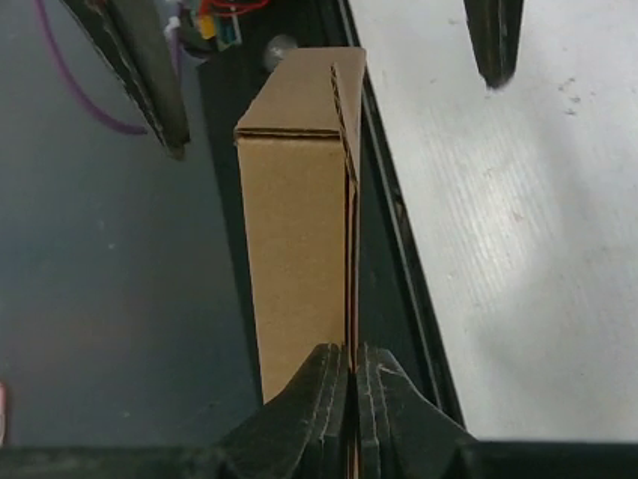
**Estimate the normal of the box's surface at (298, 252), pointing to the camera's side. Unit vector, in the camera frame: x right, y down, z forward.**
x=-0.14, y=0.41, z=-0.90

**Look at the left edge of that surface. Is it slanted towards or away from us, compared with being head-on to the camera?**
away

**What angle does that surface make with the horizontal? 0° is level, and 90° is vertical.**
39°

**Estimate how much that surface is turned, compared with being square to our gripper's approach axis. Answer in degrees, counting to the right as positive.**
-6

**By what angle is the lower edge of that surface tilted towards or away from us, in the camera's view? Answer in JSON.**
{"direction": "away", "degrees": 26}

